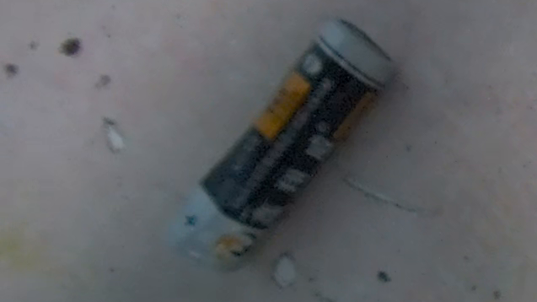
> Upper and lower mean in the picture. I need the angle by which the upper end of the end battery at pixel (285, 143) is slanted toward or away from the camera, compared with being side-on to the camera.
20° toward
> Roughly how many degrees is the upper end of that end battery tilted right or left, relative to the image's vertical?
37° right
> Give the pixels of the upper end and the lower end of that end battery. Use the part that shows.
(366, 34) and (197, 261)
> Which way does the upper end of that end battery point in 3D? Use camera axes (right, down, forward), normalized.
x=0.52, y=-0.78, z=-0.35
